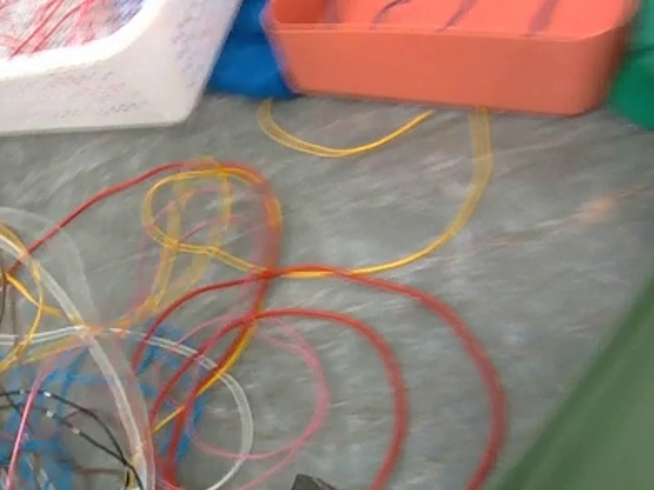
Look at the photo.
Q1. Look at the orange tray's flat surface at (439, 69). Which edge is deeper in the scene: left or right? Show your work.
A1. Normal (right, down, forward): x=-0.37, y=0.85, z=-0.37
Result: left

